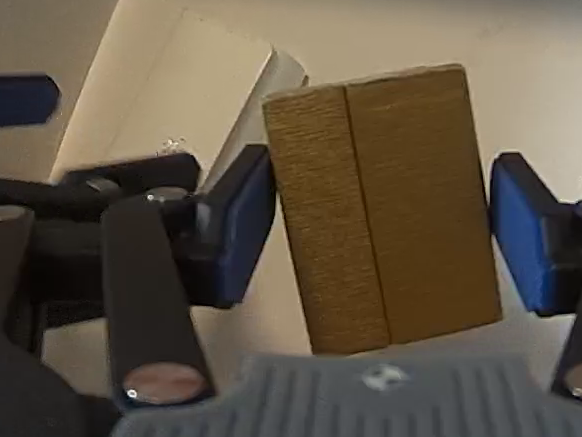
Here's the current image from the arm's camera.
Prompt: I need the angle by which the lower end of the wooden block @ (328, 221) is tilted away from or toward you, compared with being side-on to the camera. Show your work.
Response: Ends: lower (354, 352); upper (304, 88)
Axis, upper to lower (right, down, forward): (0.18, 0.98, 0.11)
Result: 7° away.

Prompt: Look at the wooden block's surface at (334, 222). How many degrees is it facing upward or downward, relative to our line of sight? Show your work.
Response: Normal (right, down, forward): (-0.04, 0.11, -0.99)
Result: 7° down.

